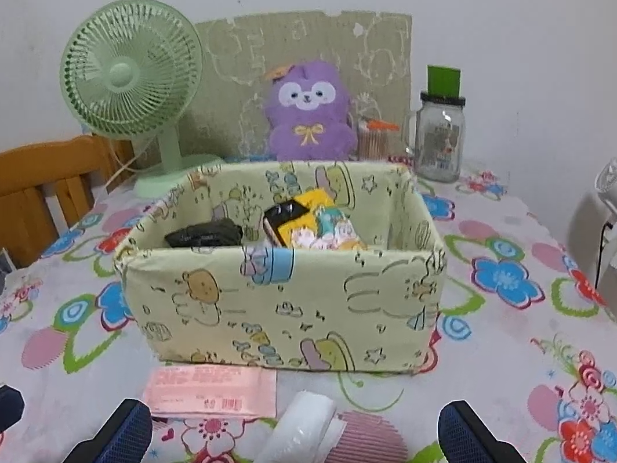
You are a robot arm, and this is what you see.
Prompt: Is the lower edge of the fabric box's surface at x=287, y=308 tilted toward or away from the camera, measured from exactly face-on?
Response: Away.

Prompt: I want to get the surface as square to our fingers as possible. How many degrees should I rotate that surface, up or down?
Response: Turn it 26° up.

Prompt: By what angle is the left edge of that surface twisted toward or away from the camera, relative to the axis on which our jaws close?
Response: 6° away.

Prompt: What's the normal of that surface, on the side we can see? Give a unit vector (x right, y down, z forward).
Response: x=-0.06, y=0.49, z=-0.87

